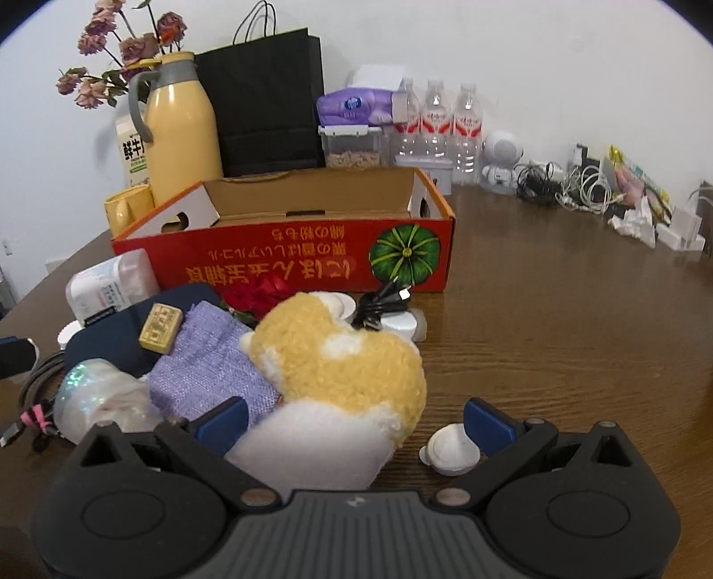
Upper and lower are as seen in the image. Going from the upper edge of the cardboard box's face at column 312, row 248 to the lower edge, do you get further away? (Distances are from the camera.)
yep

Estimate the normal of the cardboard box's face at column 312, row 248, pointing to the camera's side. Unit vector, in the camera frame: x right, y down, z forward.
(-0.03, 0.56, -0.83)

